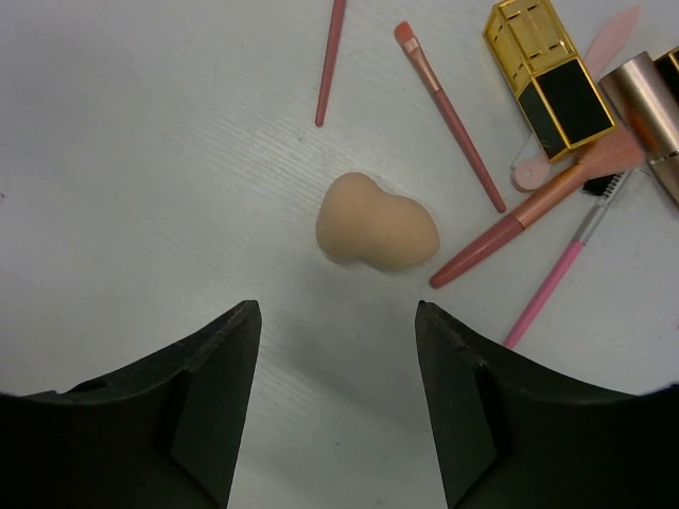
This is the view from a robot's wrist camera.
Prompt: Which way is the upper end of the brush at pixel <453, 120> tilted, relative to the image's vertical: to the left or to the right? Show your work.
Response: Ends: upper <398, 25>; lower <504, 211>
Result: left

